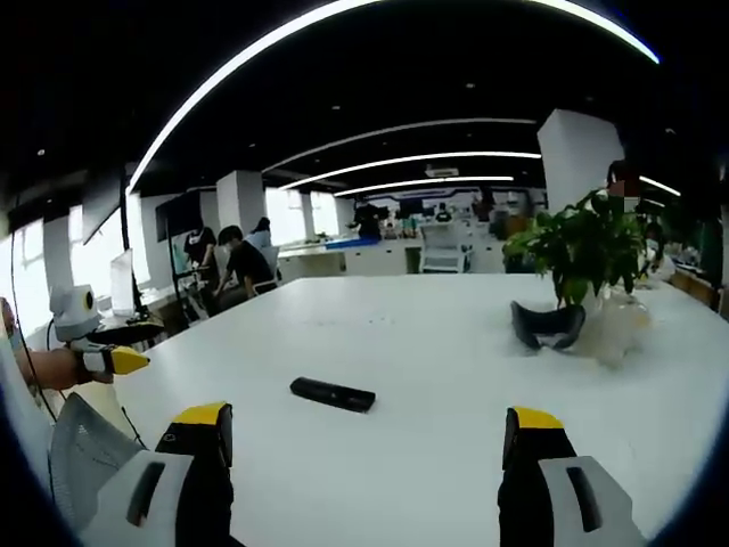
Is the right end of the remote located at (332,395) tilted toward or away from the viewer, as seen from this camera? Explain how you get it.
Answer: Ends: right (374,404); left (290,383)
Axis, left to right (right, down, forward): x=0.91, y=-0.02, z=-0.41
Result: Toward.
